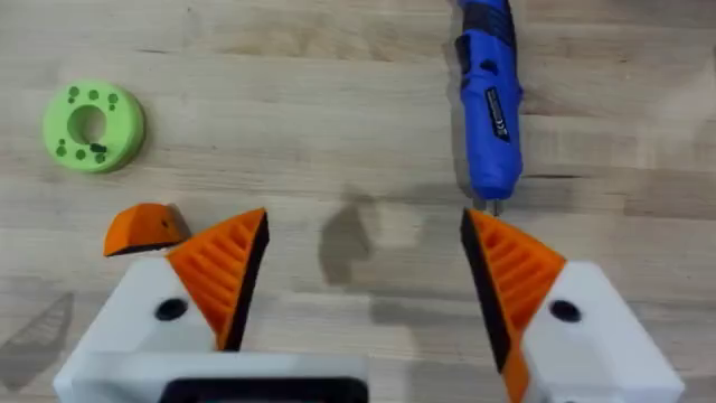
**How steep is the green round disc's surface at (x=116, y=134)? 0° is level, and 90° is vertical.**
0°

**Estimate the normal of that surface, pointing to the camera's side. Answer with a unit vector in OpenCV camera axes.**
x=-0.04, y=-0.04, z=-1.00

